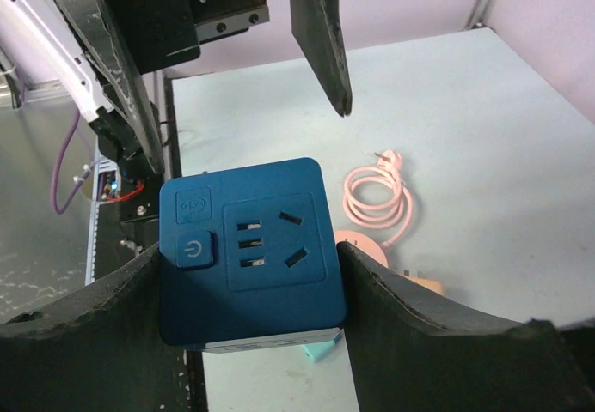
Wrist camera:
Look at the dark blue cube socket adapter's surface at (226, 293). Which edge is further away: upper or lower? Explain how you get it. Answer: Normal (right, down, forward): [-0.03, -0.37, -0.93]
Result: Upper.
